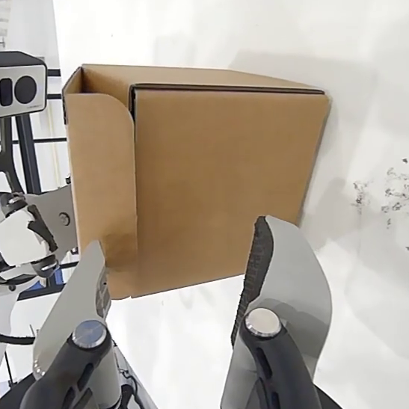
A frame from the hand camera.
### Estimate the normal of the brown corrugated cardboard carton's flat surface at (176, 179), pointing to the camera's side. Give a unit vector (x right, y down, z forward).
(0.38, 0.43, -0.82)

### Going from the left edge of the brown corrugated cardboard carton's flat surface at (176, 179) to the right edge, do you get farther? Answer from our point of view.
yes

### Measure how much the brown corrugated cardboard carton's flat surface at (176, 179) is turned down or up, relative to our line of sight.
down by 23°

